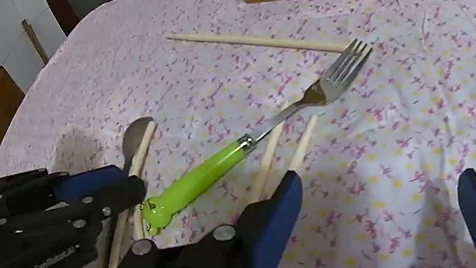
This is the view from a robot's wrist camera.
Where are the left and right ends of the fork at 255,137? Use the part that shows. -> 141,224 and 375,53
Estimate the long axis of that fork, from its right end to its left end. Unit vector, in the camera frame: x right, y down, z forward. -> (-0.82, 0.57, -0.04)
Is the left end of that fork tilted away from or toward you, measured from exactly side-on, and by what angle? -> 6 deg toward
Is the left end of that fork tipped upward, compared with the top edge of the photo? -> No
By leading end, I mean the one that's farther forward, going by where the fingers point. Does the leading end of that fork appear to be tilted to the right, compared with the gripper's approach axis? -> Yes
